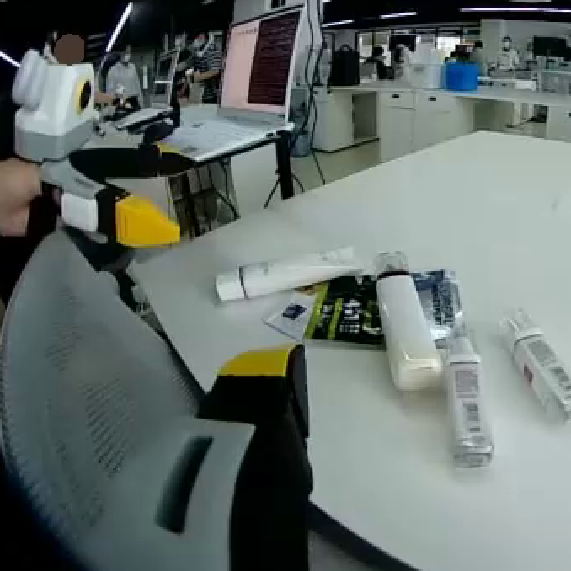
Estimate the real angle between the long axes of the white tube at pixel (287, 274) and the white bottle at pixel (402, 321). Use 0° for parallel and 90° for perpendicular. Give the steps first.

Ends: left (216, 288); right (358, 258)
Axis, right to left (right, down, forward): [-0.97, 0.23, -0.05]
Other ends: upper (387, 252); lower (420, 389)
Other axis, lower to upper: [0.14, -0.61, 0.78]
Result: 71 degrees

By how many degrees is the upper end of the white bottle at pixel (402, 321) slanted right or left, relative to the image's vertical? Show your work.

Ends: upper (387, 252); lower (420, 389)
Result: left by 13 degrees

